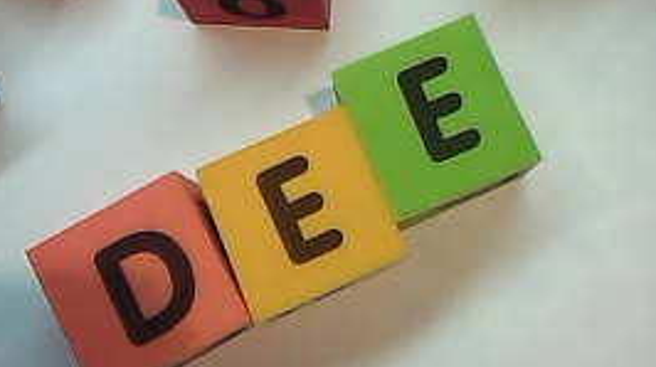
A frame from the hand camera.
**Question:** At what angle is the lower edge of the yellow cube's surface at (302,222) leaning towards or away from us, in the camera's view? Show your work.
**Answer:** Normal (right, down, forward): (-0.04, -0.11, -0.99)
Result: 4 degrees towards

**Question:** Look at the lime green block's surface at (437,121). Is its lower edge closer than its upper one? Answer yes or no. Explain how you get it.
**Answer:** Normal (right, down, forward): (-0.04, -0.10, -0.99)
Result: yes

